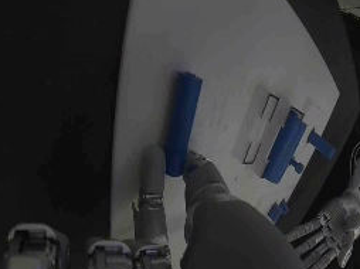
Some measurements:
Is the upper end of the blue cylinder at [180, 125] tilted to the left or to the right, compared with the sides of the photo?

right

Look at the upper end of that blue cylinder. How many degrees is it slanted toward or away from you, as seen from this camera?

toward by 17 degrees

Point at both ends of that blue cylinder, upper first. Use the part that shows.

[191, 73] and [170, 176]

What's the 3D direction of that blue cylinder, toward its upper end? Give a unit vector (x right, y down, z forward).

(0.23, -0.92, -0.32)

